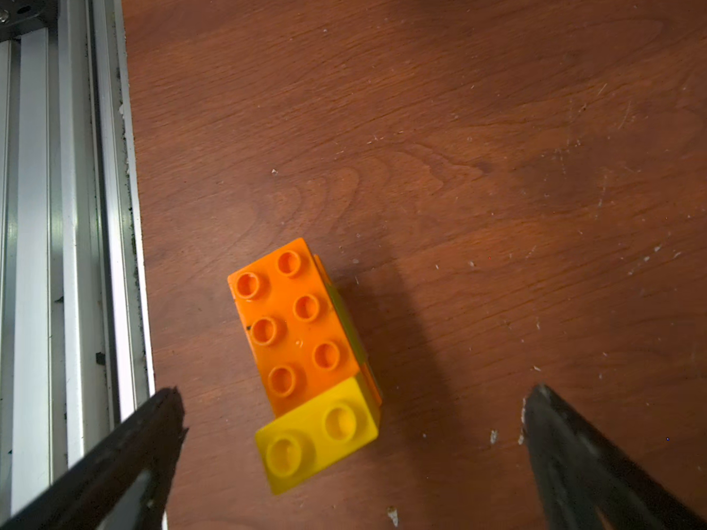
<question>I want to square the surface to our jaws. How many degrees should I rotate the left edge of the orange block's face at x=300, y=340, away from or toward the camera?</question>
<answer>turn it toward the camera by 6 degrees</answer>
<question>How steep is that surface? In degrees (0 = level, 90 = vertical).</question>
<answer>3 degrees</answer>
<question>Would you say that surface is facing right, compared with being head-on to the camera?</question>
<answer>no</answer>
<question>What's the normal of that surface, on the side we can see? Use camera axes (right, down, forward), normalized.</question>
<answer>x=-0.12, y=-0.20, z=-0.97</answer>
